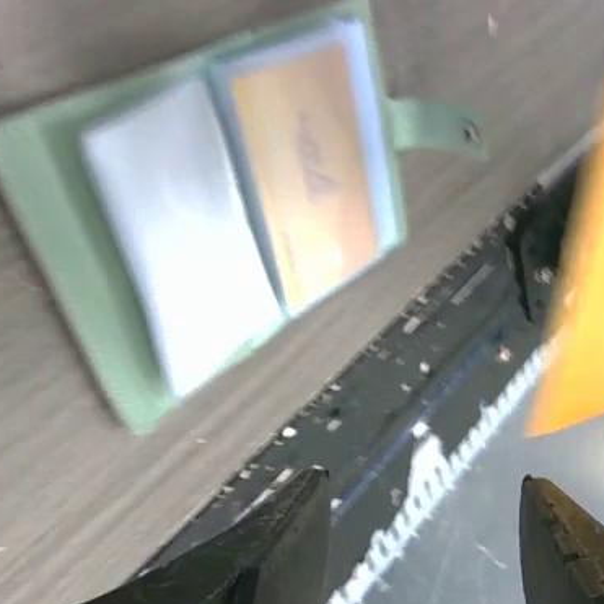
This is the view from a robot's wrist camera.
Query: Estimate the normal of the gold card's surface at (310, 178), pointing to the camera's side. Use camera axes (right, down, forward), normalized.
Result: x=0.68, y=0.20, z=-0.70
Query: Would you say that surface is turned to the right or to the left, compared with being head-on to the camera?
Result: to the right
